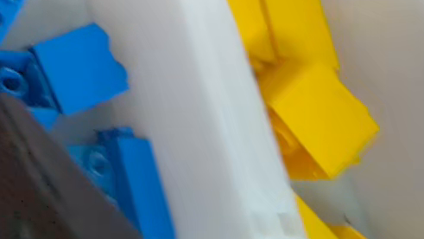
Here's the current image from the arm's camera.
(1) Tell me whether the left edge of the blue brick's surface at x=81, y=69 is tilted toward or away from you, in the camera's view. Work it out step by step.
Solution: Normal (right, down, forward): (0.57, -0.20, -0.80)
Result: Toward me.
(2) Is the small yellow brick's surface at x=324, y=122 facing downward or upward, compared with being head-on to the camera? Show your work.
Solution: Normal (right, down, forward): (0.57, -0.16, -0.80)
Result: Upward.
